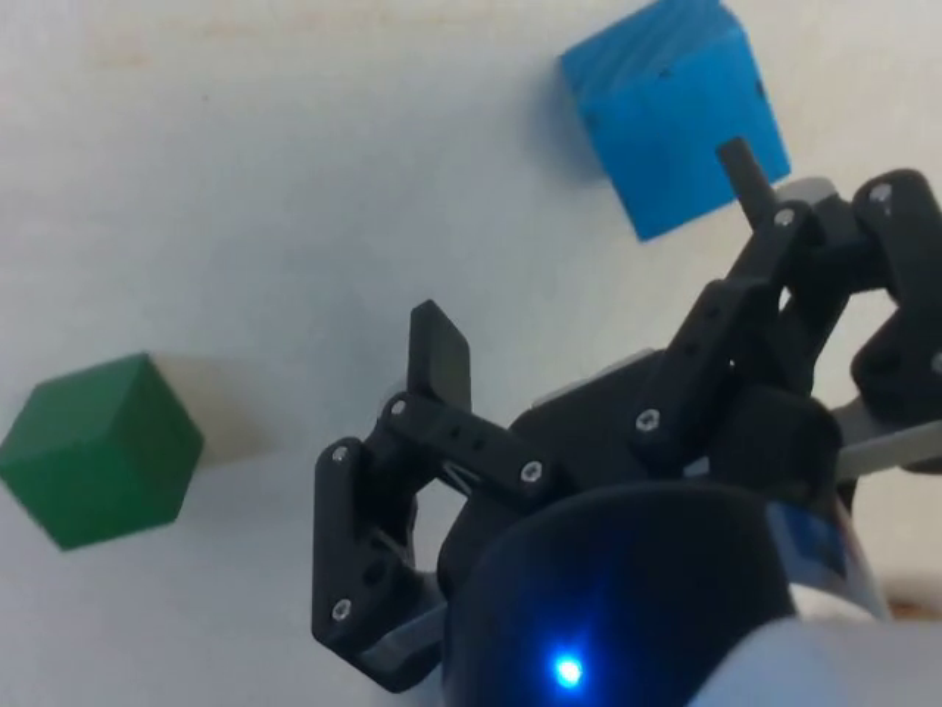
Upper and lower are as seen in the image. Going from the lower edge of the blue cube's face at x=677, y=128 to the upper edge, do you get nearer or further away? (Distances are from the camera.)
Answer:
nearer
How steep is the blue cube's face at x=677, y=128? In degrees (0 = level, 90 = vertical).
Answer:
3 deg
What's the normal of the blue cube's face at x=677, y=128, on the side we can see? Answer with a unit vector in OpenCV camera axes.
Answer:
x=-0.02, y=0.57, z=-0.82
